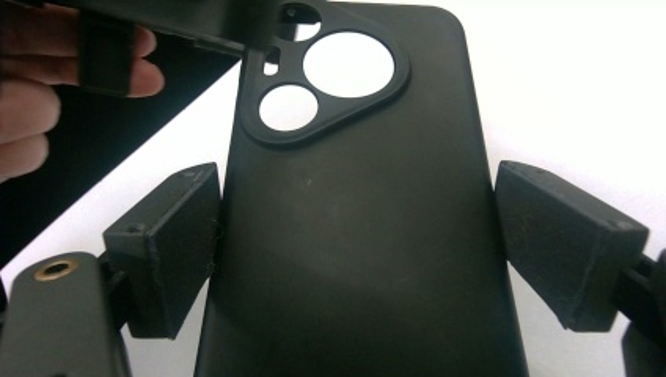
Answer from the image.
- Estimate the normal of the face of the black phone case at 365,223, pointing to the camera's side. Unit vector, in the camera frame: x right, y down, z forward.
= x=0.01, y=-0.35, z=-0.94
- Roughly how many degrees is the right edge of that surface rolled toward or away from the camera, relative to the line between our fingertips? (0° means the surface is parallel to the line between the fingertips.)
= 0 deg.
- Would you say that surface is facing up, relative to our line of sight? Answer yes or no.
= Yes.
